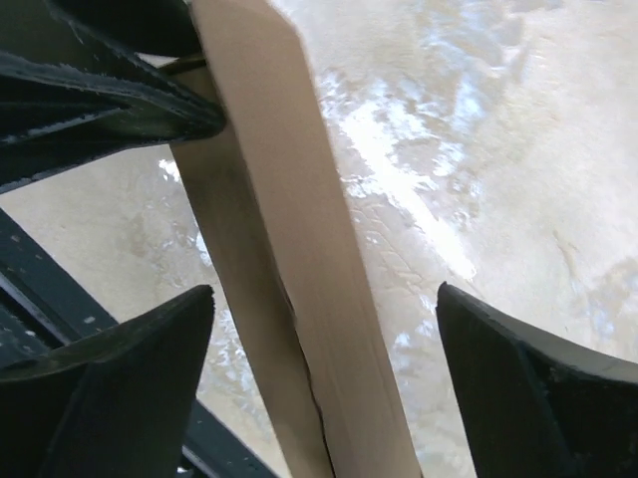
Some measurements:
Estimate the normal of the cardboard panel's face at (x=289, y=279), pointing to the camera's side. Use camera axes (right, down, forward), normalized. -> (-0.03, 0.18, -0.98)
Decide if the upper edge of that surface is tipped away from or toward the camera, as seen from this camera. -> Toward the camera
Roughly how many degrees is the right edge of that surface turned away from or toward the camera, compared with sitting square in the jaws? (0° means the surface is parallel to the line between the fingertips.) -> 0 deg
